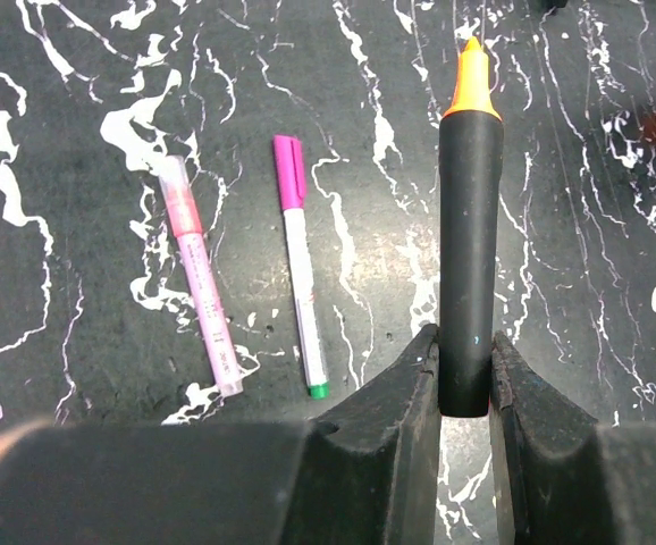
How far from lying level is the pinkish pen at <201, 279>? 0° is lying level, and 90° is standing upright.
0°
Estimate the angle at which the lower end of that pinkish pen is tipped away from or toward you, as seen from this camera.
toward by 8°
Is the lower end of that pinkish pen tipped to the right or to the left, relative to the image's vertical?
right
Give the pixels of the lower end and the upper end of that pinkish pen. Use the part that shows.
<233, 395> and <168, 156>
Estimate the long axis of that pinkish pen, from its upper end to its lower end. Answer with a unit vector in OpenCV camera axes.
[0.25, 0.96, -0.09]
